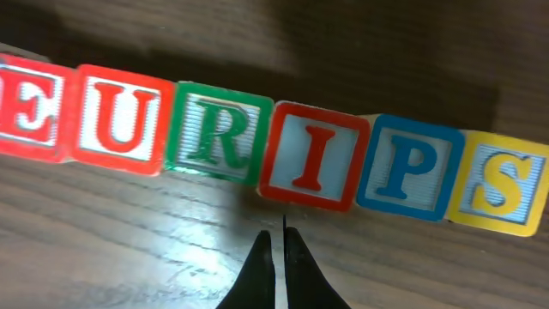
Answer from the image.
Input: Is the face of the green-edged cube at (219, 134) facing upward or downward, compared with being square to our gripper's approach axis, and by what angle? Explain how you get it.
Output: Normal (right, down, forward): [0.02, 0.10, -0.99]
Fingers: [0.00, -0.42, 0.91]
Result: 19 deg up
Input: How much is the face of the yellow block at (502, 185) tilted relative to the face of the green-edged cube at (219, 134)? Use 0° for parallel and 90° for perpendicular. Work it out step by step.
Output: Normal (right, down, forward): [0.01, 0.10, -0.99]
Other normal: [0.02, 0.10, -0.99]
Result: 0 deg
